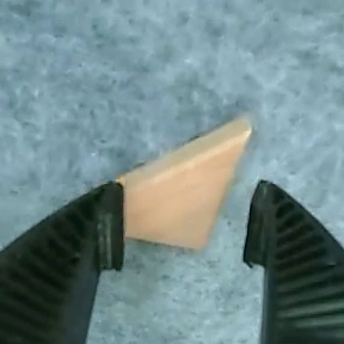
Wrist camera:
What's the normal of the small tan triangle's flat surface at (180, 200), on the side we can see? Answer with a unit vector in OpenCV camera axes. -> (0.06, 0.60, -0.80)
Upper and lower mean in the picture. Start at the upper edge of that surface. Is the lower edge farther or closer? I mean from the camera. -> Farther
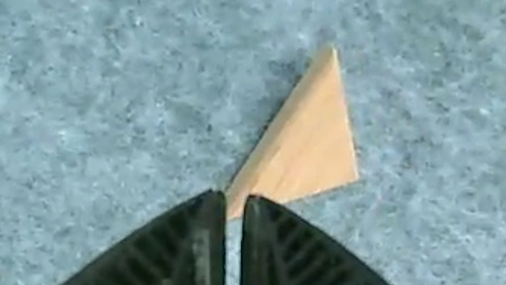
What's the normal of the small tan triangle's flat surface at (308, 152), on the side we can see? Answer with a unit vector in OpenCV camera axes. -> (0.08, 0.35, -0.93)
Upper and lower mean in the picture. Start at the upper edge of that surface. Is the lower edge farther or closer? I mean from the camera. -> Farther
